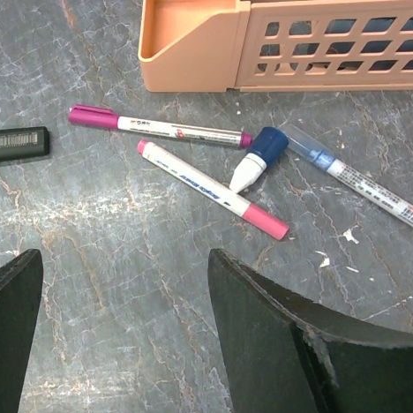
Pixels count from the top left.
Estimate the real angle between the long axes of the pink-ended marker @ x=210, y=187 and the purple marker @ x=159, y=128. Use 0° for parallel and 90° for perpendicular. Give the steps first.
Ends: right x=285, y=235; left x=139, y=143
Axis, left to right (right, down, forward): (0.83, 0.55, -0.09)
Other ends: right x=251, y=142; left x=69, y=114
Other axis, left to right: (0.98, 0.19, -0.01)
Result: 23 deg

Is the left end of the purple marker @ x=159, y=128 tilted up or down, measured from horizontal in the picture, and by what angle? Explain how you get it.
Ends: left x=69, y=114; right x=251, y=142
Result: 9 deg up

